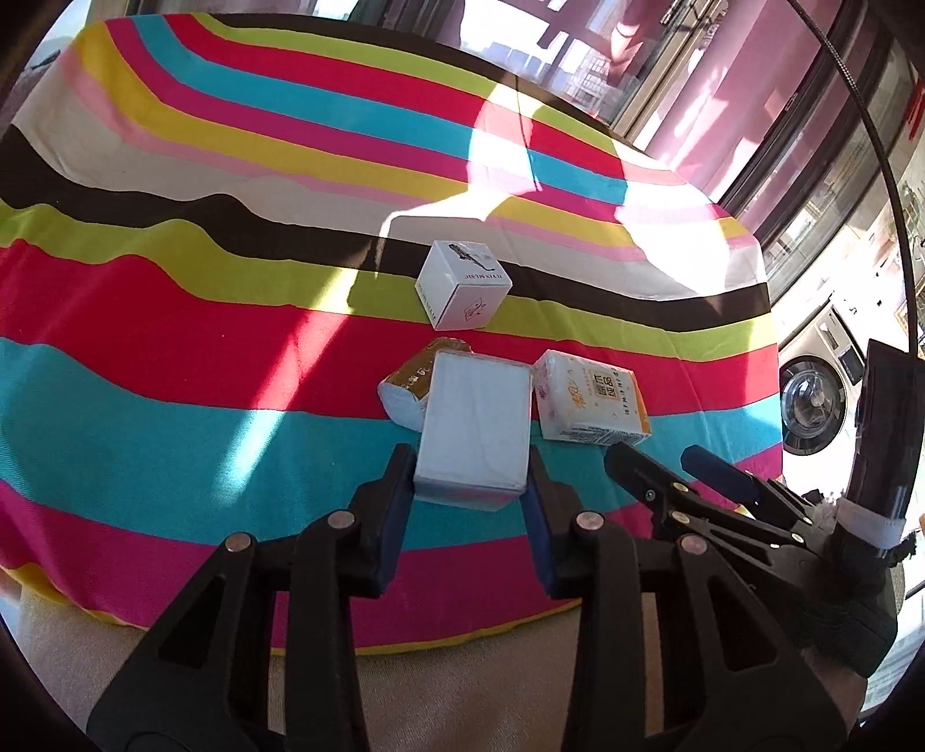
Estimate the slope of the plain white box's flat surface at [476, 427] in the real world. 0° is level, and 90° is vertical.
14°
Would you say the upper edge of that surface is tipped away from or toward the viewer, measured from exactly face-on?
away
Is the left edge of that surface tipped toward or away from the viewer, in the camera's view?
toward
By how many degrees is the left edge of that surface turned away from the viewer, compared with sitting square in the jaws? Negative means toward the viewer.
-10
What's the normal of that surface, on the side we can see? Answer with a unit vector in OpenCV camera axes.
(0.18, -0.47, -0.86)
